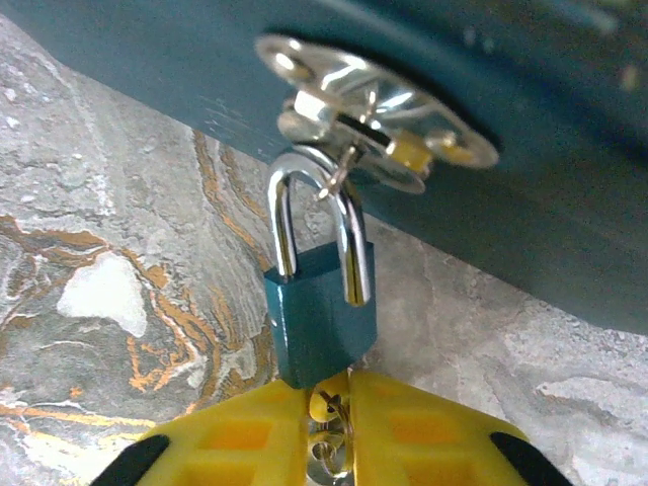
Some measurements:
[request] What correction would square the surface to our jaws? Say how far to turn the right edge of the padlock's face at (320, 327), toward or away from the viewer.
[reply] Turn it toward the viewer by 35°
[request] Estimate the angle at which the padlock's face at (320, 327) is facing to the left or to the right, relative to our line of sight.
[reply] To the right by 36°
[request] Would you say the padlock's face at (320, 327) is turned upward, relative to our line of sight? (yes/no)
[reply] No
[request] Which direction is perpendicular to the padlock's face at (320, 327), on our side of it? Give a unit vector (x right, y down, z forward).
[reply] [0.57, 0.15, -0.81]
